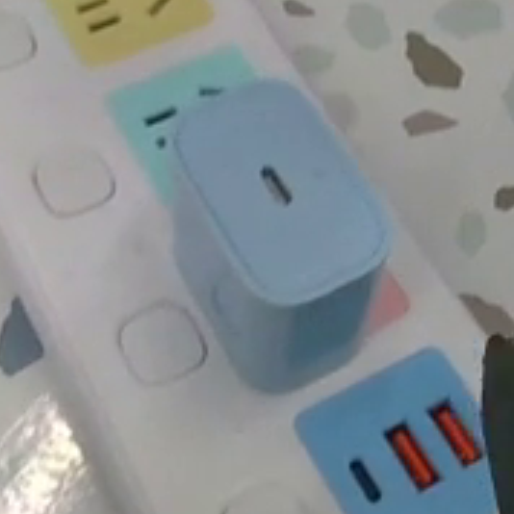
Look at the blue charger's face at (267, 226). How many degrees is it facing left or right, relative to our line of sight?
1° right
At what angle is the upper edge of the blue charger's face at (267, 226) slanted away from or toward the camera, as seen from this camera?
26° away
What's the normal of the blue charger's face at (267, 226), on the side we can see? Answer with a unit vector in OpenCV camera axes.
x=0.00, y=-0.42, z=-0.91
